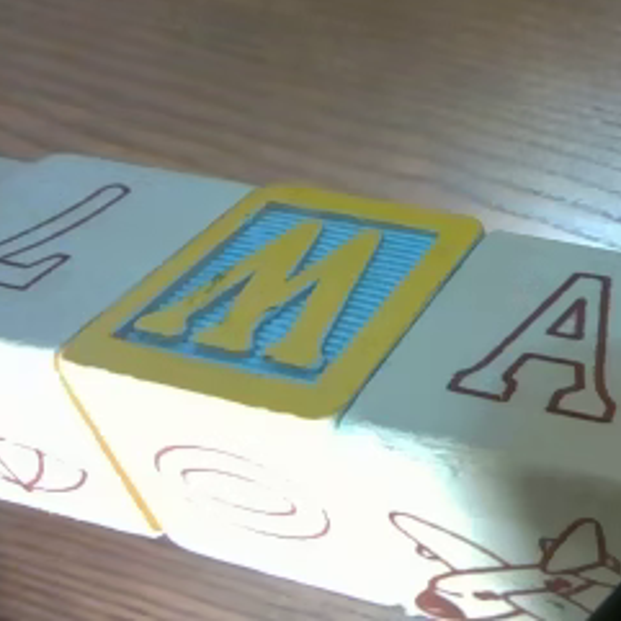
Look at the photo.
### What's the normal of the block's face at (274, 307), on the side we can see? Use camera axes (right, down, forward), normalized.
(-0.32, -0.72, -0.62)

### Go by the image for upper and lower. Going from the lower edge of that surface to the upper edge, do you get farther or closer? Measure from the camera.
Farther.

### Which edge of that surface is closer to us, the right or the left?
Right.

